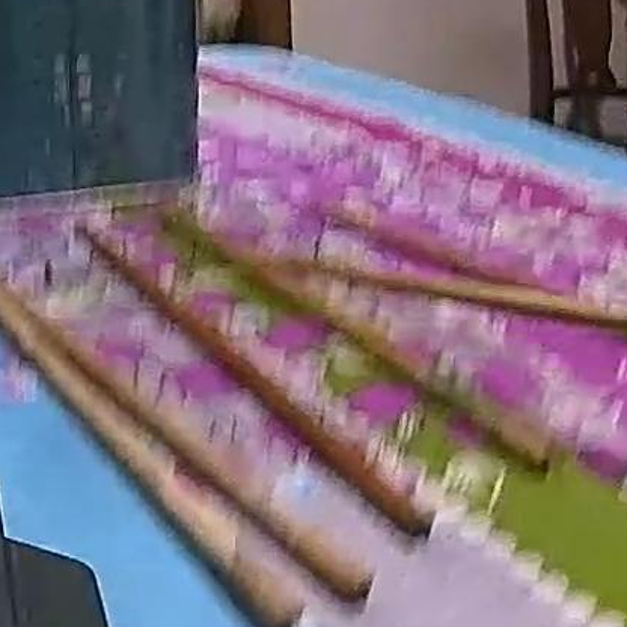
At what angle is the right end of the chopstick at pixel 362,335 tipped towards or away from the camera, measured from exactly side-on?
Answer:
47° towards the camera.
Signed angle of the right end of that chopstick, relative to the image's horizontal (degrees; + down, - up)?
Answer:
32
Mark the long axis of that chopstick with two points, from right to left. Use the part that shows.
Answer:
553,459 and 165,215
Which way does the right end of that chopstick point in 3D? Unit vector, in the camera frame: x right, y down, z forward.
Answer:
[0.58, 0.36, -0.73]
